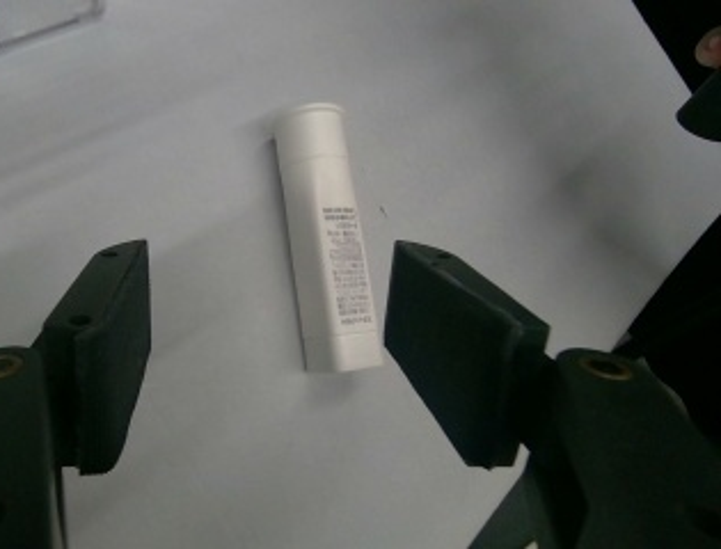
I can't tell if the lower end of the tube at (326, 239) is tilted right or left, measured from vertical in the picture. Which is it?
Right.
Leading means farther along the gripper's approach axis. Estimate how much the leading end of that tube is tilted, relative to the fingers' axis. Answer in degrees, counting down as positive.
-61
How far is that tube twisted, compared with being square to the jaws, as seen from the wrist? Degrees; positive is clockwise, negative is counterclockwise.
-7
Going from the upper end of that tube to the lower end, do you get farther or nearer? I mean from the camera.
Nearer.
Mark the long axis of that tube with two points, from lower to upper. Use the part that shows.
(344, 371) and (306, 104)
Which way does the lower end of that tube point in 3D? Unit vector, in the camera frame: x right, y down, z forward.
x=0.15, y=0.98, z=-0.16
